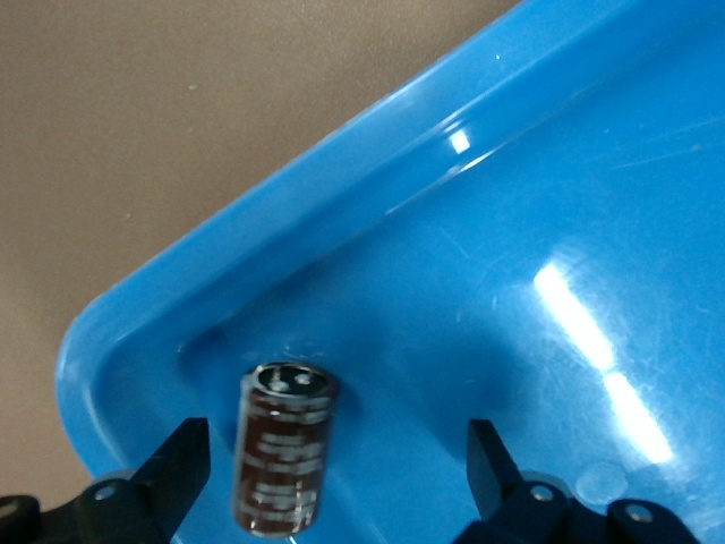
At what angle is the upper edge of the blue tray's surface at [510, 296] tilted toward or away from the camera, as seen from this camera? toward by 12 degrees
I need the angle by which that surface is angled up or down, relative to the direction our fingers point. down by 5 degrees
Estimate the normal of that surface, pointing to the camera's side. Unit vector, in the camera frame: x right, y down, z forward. x=-0.13, y=0.16, z=-0.98
